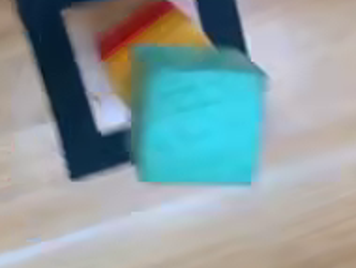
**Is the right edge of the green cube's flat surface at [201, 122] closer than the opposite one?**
no

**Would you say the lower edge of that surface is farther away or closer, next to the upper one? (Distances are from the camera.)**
farther away

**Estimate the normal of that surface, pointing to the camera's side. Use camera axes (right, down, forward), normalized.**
[0.17, 0.30, -0.94]

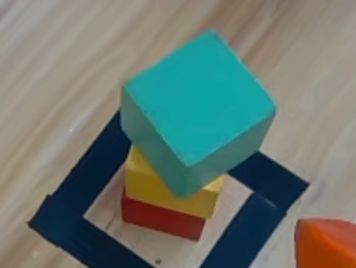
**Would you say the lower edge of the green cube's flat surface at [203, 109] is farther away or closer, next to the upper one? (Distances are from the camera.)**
closer

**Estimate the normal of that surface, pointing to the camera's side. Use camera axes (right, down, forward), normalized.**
[0.07, -0.37, -0.92]

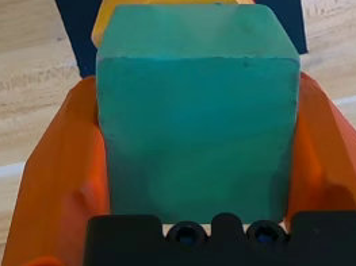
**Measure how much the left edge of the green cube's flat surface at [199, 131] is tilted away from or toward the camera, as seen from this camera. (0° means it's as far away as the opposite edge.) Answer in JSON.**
{"direction": "toward", "degrees": 4}

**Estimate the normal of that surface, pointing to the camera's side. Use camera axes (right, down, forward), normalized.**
[0.02, 0.52, -0.86]

